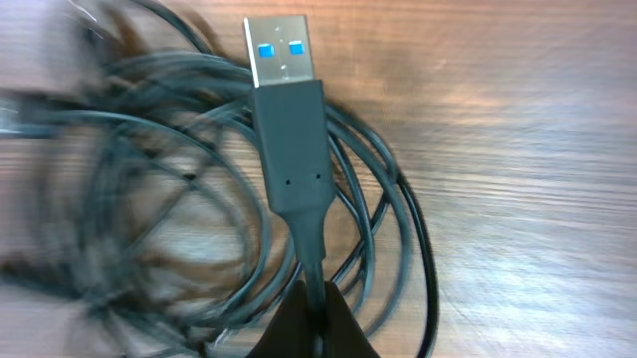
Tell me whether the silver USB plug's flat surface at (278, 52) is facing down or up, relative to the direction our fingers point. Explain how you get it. Normal (right, down, forward): (0.04, 0.18, -0.98)
Fingers: (0.00, -0.42, 0.91)
Result: up
